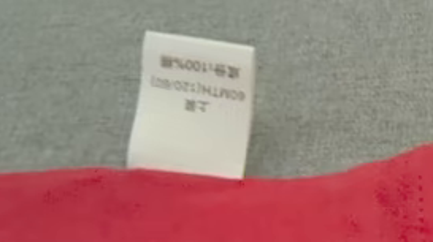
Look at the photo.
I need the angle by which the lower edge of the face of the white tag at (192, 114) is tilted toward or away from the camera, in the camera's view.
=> 2° away
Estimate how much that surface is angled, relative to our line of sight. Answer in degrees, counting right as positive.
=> -4
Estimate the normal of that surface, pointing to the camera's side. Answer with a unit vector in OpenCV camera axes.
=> x=-0.04, y=0.04, z=-1.00
